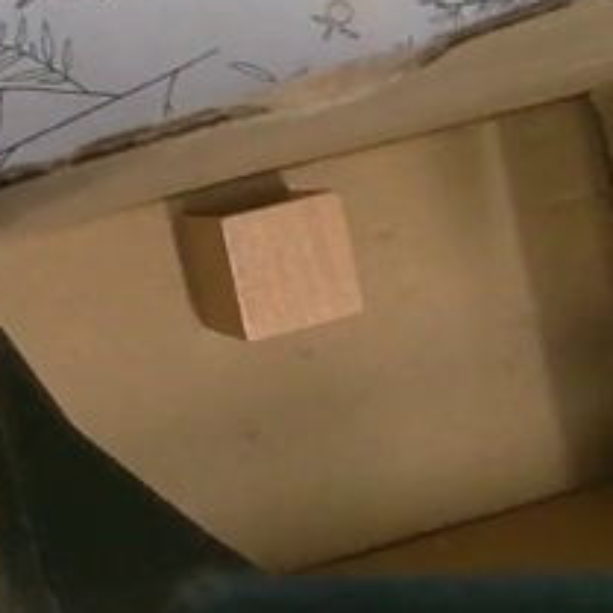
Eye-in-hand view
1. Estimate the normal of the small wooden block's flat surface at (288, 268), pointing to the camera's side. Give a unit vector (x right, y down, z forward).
x=0.41, y=0.11, z=-0.91
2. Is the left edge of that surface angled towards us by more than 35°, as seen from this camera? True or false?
False.
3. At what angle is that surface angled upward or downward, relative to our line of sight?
5° down.
